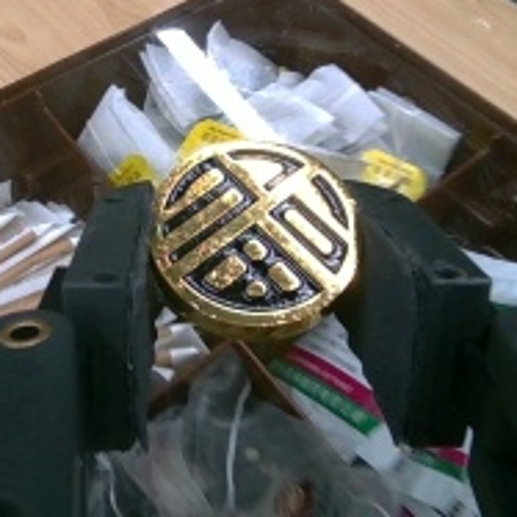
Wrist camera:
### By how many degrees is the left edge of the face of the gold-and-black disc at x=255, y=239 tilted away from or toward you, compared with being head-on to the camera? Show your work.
Normal (right, down, forward): x=0.02, y=-0.44, z=-0.90
Result: Toward by 1 degree.

